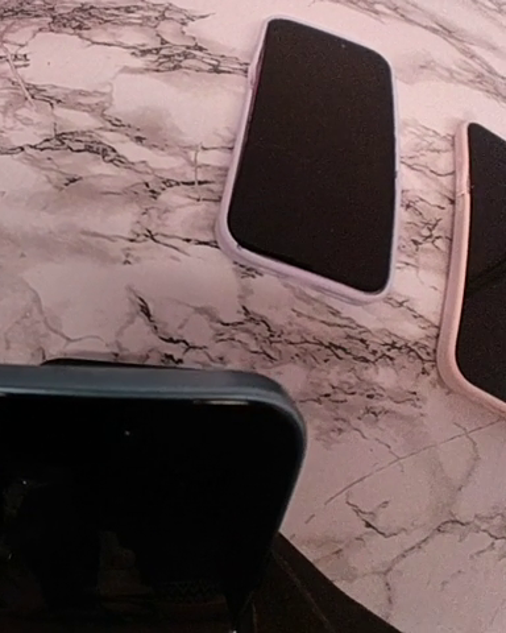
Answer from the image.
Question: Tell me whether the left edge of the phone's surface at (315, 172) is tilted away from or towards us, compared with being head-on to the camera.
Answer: towards

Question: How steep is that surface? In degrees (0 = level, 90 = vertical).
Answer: 0°

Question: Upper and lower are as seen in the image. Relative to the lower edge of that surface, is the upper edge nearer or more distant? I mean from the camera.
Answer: more distant

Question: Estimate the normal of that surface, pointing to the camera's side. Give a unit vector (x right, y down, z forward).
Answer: (0.25, -0.27, -0.93)

